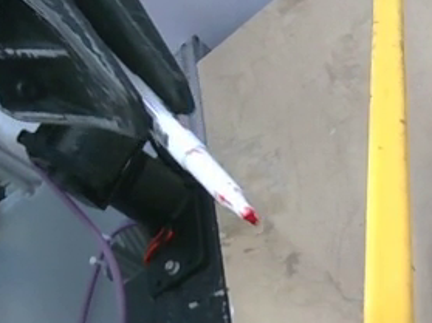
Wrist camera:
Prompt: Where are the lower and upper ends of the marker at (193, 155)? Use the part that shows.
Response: (254, 225) and (127, 78)

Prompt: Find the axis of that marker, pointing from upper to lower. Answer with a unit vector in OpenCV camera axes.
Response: x=0.55, y=0.65, z=-0.52

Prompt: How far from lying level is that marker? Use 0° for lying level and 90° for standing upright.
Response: 29°

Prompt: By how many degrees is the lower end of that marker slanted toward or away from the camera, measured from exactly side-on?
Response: 34° toward the camera

